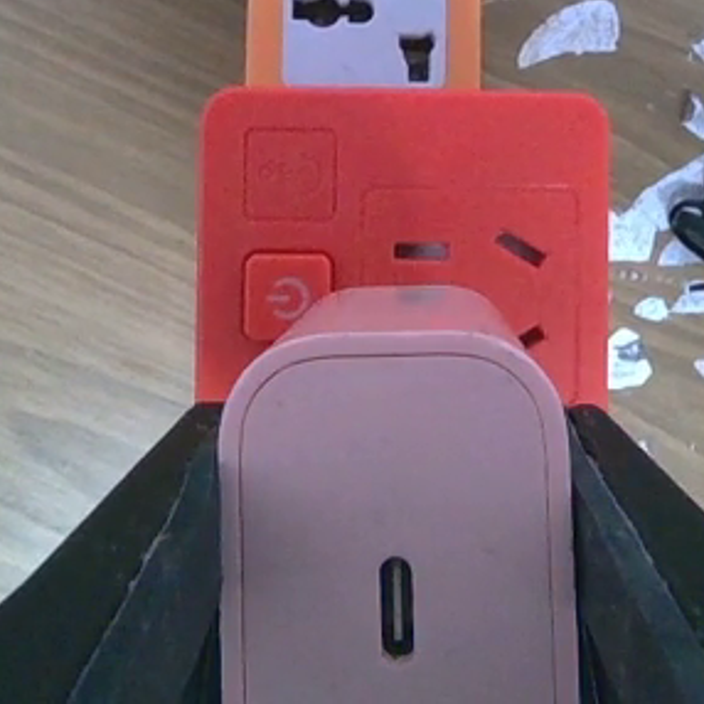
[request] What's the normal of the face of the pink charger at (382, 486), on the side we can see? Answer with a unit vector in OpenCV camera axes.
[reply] (-0.07, 0.07, -0.99)
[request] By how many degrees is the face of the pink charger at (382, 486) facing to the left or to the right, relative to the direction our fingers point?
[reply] 1 deg left
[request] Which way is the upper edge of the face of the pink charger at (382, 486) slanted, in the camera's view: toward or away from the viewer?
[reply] Toward
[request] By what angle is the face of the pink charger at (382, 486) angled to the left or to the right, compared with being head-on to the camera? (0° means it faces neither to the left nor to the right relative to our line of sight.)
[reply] 2 deg left
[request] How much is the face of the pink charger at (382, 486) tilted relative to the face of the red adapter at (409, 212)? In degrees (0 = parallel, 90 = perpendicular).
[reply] 7 deg
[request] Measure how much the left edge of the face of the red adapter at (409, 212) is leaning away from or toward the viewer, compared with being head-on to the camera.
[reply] 5 deg toward
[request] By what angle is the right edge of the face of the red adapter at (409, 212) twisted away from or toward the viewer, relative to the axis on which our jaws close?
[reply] 4 deg away
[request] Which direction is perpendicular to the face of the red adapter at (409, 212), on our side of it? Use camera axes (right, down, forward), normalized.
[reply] (0.02, 0.17, -0.99)
